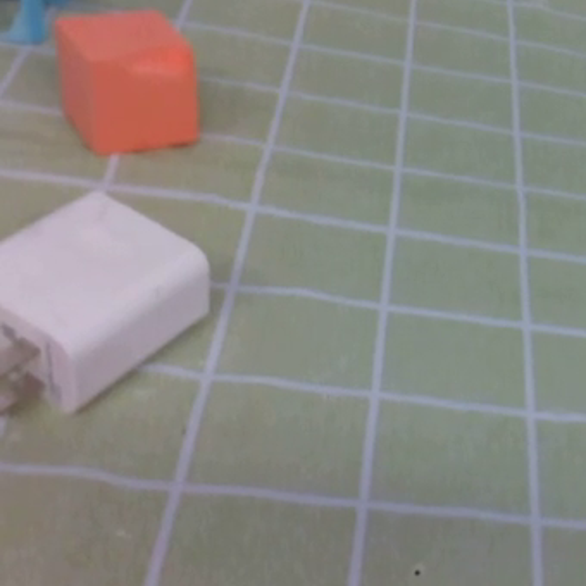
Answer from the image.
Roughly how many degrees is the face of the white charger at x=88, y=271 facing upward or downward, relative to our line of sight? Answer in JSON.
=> {"direction": "up", "degrees": 46}
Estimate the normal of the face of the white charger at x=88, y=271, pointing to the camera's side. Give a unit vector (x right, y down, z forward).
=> [0.11, -0.71, -0.70]
